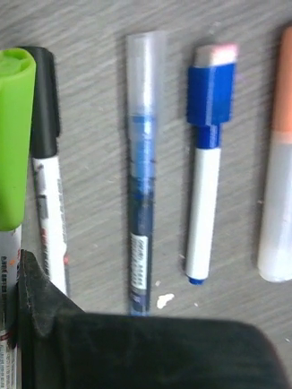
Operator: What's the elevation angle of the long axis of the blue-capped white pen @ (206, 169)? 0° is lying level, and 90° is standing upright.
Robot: 1°.
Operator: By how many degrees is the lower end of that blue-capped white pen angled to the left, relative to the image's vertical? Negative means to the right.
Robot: 4
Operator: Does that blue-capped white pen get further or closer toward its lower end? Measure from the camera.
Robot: Further.
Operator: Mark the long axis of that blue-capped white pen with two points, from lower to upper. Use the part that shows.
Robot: (198, 285) and (213, 44)
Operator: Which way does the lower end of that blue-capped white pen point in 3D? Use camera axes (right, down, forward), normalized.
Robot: [0.02, 0.91, 0.42]
